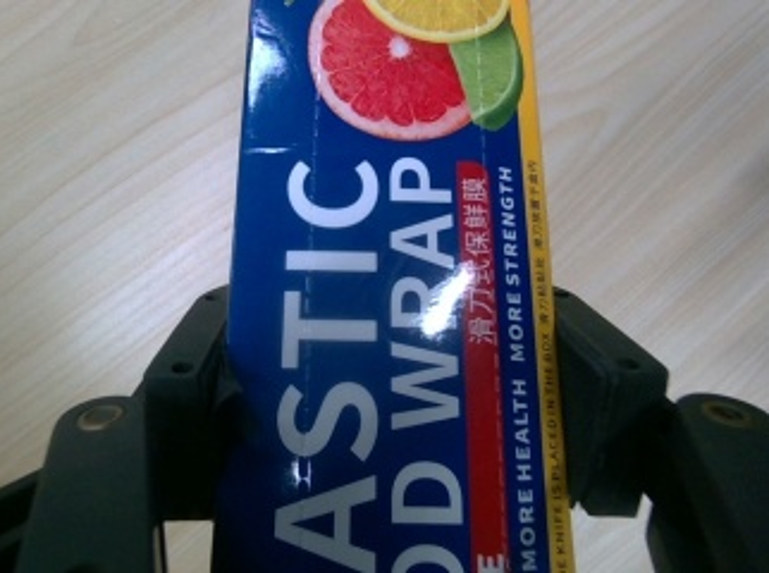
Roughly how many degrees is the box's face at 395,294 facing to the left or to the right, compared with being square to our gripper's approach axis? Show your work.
Normal (right, down, forward): [0.10, -0.25, -0.96]
Fingers: [-0.10, -0.30, 0.95]
Result: 0 degrees

